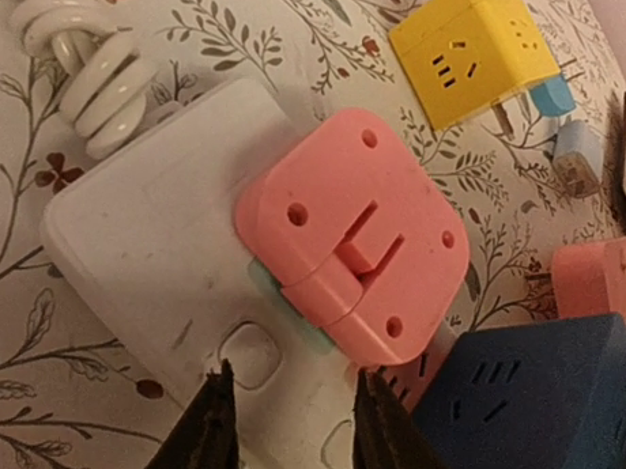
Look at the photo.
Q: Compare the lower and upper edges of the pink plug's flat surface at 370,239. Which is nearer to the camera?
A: the lower edge
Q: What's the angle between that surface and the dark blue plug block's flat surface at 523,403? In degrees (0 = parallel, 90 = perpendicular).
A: 87°
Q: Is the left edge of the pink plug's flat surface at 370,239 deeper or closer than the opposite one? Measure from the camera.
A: closer
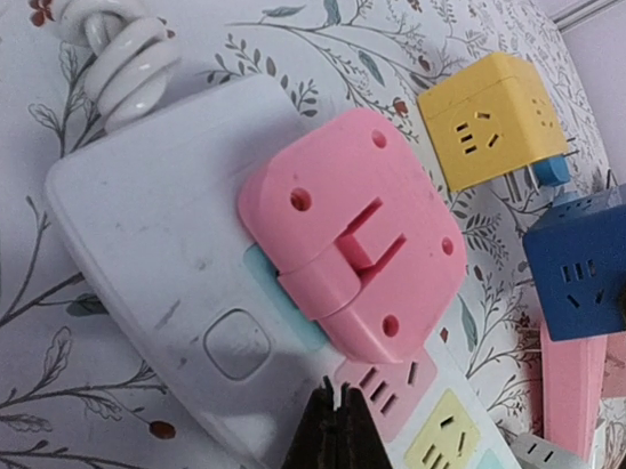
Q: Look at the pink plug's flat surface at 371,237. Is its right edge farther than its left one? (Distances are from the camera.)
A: yes
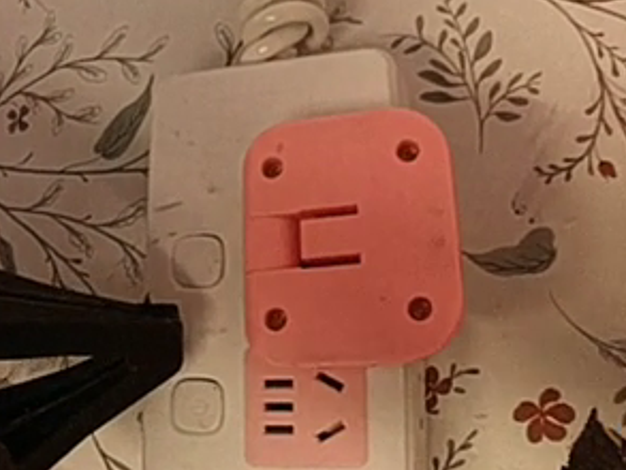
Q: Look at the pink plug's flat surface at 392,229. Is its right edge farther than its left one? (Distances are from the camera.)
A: no
